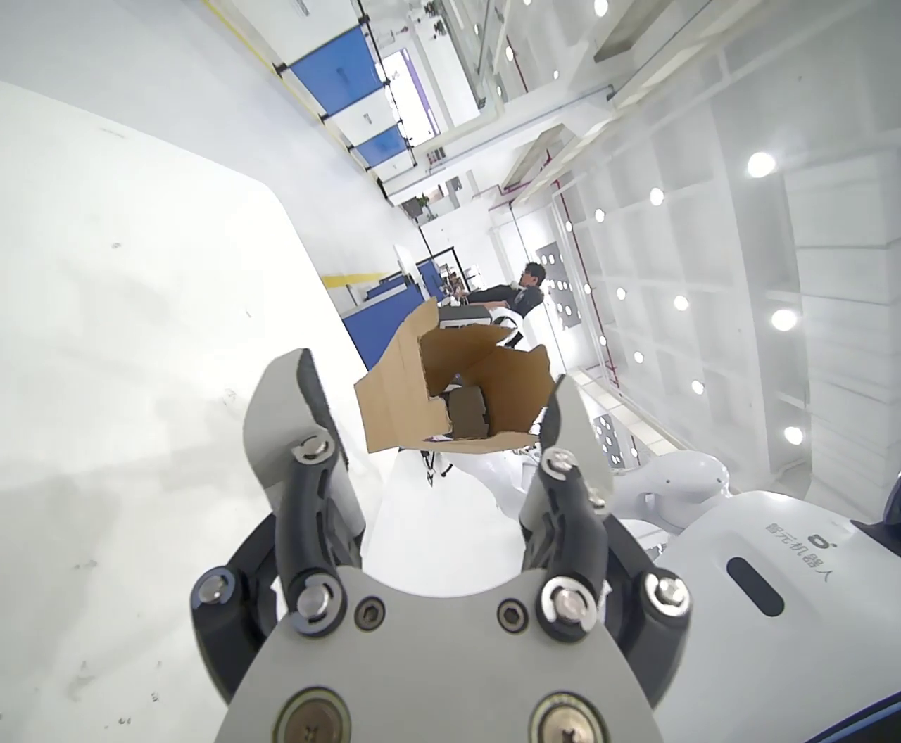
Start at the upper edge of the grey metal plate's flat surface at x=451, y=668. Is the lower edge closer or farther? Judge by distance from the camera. closer
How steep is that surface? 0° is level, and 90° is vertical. 65°
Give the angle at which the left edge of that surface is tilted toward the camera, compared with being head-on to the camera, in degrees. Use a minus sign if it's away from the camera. 2
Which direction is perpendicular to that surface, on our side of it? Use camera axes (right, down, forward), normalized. x=0.03, y=-0.86, z=-0.51
